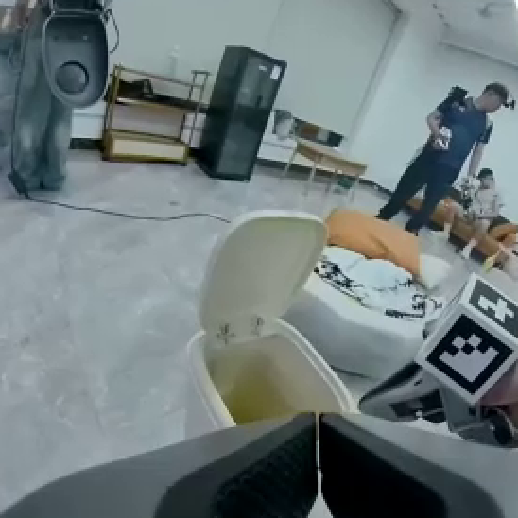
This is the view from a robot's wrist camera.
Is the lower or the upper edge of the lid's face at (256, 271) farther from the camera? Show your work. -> Normal (right, down, forward): (0.37, 0.67, -0.65)
Result: the lower edge
